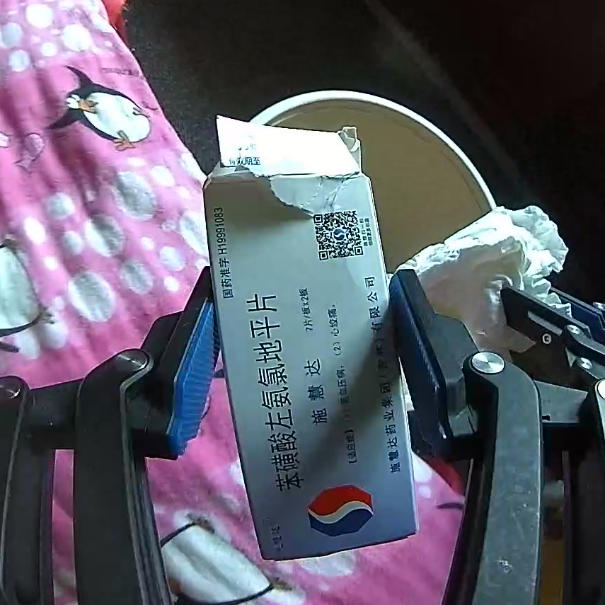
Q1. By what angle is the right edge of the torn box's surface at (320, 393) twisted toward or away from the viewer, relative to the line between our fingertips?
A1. 9 deg away

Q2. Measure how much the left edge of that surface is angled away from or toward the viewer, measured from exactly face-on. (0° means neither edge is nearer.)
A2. 11 deg toward

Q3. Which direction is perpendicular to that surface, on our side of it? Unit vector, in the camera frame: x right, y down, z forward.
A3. [0.15, -0.05, -0.99]

